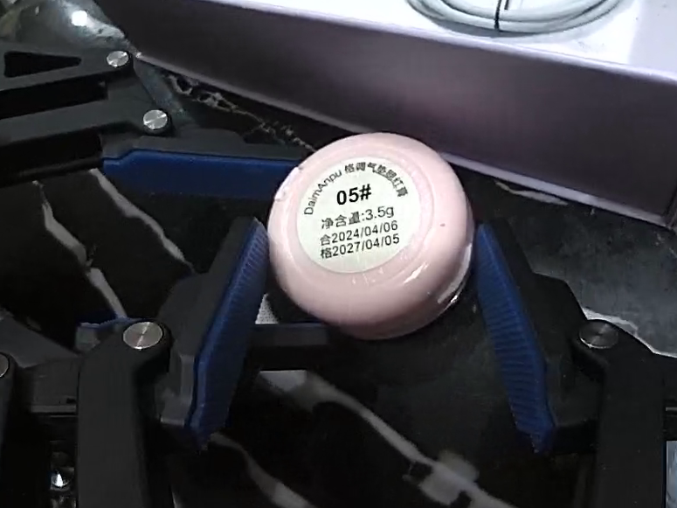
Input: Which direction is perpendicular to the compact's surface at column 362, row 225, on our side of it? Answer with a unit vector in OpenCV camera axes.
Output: [-0.33, -0.33, -0.88]
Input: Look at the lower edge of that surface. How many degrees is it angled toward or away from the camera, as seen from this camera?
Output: Toward by 23 degrees
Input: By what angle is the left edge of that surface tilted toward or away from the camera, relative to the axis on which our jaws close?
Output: Away by 16 degrees
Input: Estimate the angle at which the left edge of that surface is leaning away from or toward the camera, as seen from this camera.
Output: Away by 18 degrees
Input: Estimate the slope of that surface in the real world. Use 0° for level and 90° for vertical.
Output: 3 degrees
